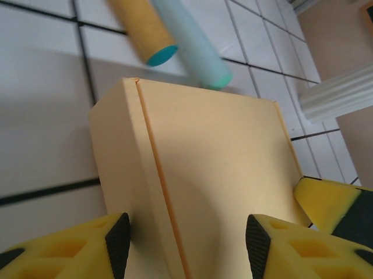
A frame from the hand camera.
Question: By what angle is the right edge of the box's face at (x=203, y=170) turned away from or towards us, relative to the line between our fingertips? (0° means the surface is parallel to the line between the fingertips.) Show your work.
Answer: Normal (right, down, forward): x=0.67, y=-0.31, z=-0.67
Line between the fingertips: x=1.00, y=0.00, z=0.00
Result: Away by 42°.

